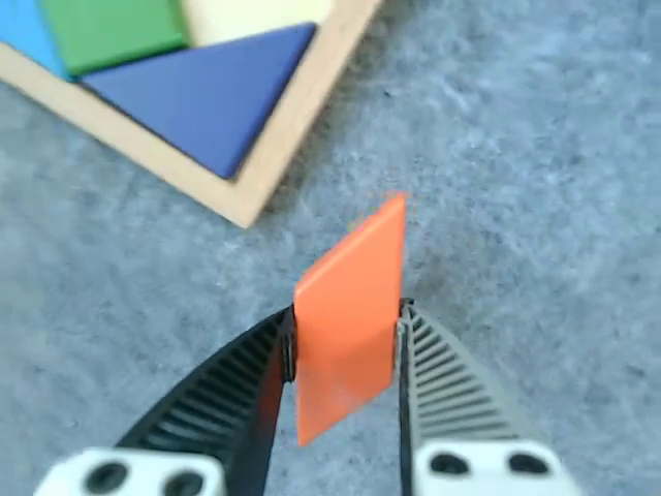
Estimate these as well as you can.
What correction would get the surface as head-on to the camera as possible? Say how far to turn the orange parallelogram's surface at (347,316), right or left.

turn it 4° right

